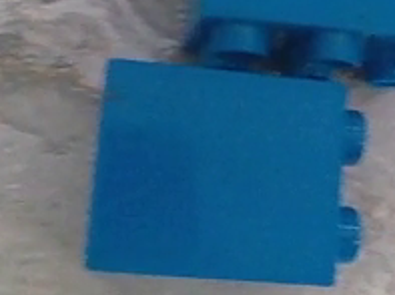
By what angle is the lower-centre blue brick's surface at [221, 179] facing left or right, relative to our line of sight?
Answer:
8 degrees right
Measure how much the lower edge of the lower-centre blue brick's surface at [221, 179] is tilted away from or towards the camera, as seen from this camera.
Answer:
2 degrees towards
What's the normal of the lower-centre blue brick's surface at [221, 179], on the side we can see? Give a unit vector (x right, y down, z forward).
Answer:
x=0.11, y=-0.07, z=-0.99
